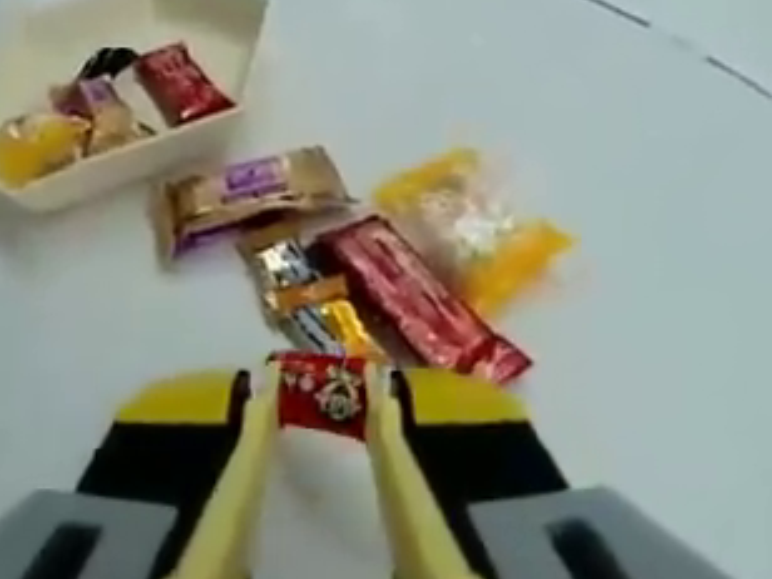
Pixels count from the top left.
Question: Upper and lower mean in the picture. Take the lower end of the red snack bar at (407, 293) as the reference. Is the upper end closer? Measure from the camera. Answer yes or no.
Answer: No.

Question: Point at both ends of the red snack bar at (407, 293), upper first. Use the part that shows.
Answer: (339, 220) and (476, 365)

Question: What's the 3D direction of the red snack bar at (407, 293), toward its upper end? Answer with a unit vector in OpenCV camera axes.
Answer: x=-0.61, y=-0.68, z=0.40

